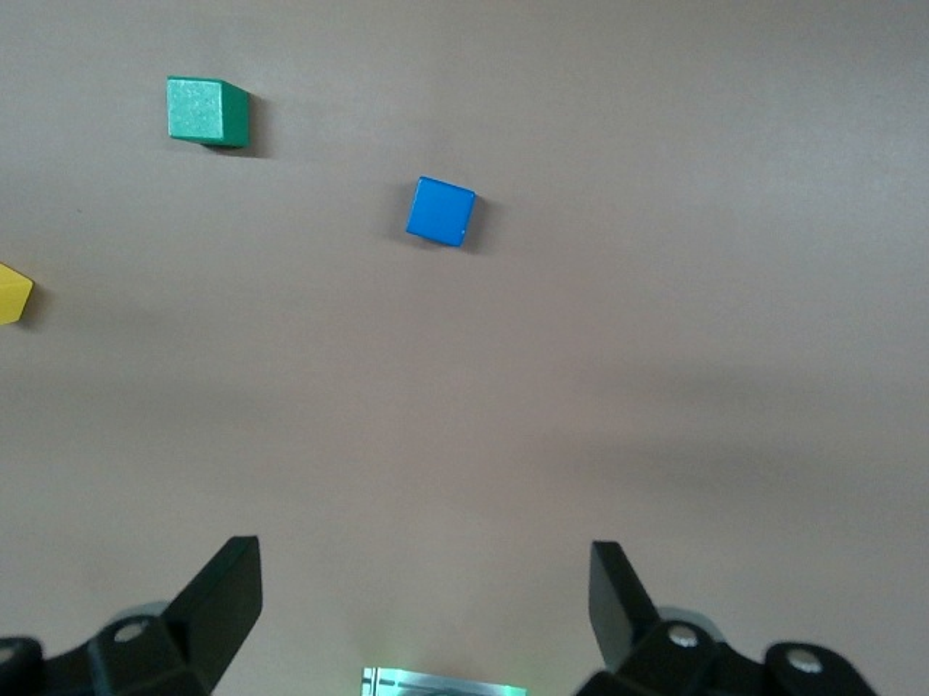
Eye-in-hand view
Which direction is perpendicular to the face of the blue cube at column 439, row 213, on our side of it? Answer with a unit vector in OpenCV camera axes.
(-0.07, 0.20, -0.98)
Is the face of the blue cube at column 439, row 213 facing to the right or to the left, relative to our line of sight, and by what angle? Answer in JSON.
{"direction": "left", "degrees": 7}
